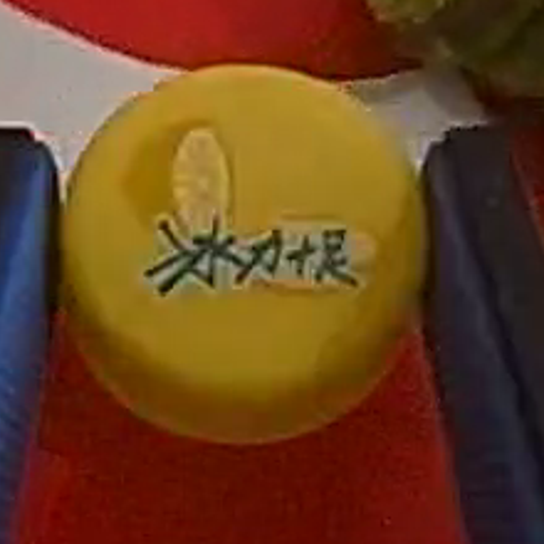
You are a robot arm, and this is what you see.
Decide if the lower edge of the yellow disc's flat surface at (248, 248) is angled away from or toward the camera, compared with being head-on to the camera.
Toward the camera.
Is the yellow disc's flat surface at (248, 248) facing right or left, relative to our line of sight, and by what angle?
2 degrees right.
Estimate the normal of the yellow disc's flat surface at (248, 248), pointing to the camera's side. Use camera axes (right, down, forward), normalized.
[0.05, -0.20, -0.98]
